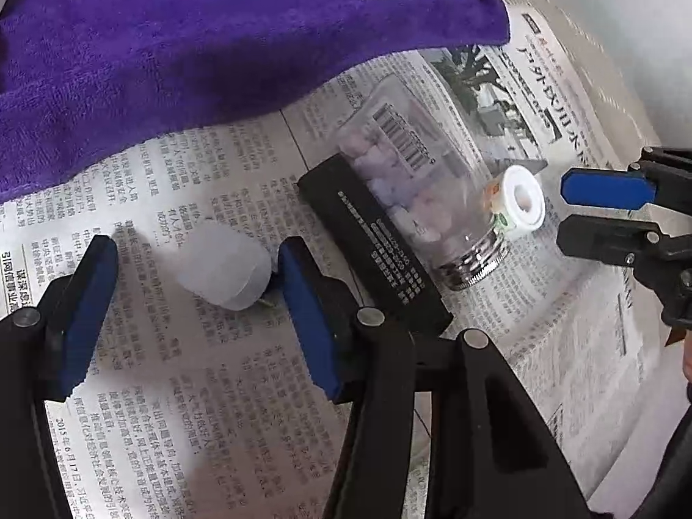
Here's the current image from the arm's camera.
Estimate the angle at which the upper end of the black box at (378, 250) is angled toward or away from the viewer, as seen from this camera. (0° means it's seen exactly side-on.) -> 6° toward the viewer
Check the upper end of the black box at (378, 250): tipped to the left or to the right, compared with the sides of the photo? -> to the left
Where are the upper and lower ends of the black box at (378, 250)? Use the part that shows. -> (314, 166) and (437, 336)
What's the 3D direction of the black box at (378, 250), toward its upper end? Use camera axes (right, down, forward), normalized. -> x=-0.59, y=-0.80, z=-0.06
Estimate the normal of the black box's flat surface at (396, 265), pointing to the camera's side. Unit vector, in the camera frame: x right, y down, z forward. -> x=0.33, y=-0.16, z=-0.93
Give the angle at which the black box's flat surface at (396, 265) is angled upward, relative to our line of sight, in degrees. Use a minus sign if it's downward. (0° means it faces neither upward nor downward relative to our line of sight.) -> 9
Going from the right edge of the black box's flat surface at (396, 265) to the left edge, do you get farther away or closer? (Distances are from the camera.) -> closer
